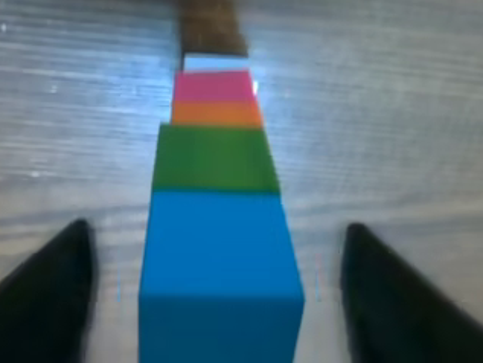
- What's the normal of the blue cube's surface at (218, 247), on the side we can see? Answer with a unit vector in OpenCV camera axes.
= x=0.06, y=-0.81, z=-0.58
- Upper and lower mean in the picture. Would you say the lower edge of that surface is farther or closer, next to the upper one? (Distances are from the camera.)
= Closer
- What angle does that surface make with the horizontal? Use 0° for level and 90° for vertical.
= 87 deg
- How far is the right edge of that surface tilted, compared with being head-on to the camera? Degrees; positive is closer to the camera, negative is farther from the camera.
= -3
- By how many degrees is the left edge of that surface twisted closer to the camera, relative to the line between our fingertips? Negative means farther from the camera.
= 1
